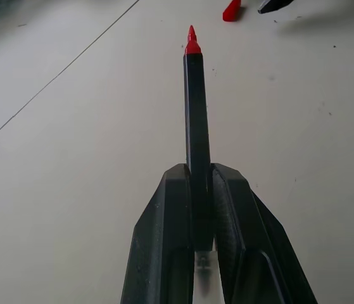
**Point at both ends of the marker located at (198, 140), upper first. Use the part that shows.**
(190, 25) and (205, 250)

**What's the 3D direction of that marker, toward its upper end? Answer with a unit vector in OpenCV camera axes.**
(-0.03, -0.91, 0.40)

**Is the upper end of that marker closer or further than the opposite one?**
Further.

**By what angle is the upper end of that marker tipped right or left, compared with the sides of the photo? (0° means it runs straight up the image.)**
4° left.

